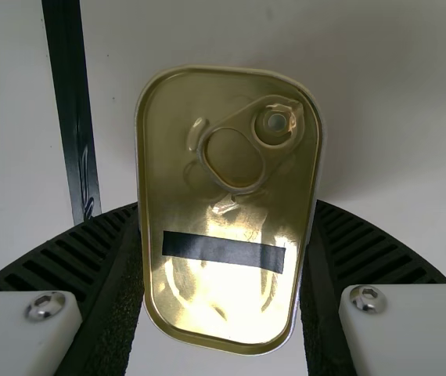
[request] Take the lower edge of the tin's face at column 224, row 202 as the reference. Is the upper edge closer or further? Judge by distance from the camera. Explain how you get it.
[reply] Normal (right, down, forward): x=-0.23, y=0.33, z=-0.91
Result: closer
